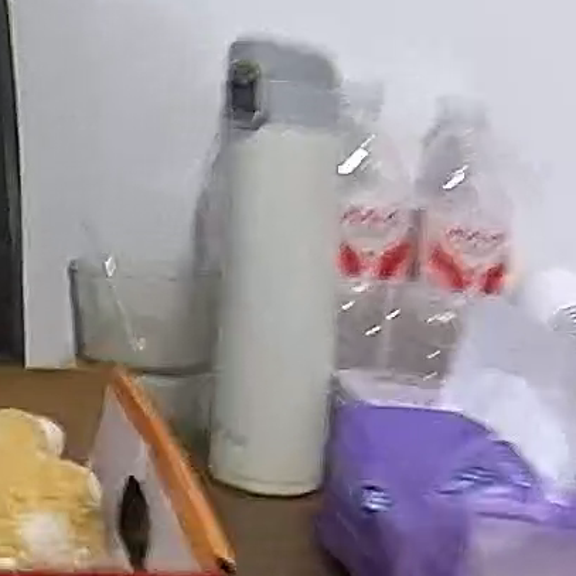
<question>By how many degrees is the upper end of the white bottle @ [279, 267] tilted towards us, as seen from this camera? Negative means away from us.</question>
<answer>9</answer>
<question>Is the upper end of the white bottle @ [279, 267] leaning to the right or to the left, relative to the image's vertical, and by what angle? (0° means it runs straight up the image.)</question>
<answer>right by 2 degrees</answer>
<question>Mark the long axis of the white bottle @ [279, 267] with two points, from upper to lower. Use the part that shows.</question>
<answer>[278, 41] and [264, 494]</answer>
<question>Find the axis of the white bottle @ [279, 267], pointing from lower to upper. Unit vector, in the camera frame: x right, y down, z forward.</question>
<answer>(0.08, -0.98, -0.16)</answer>
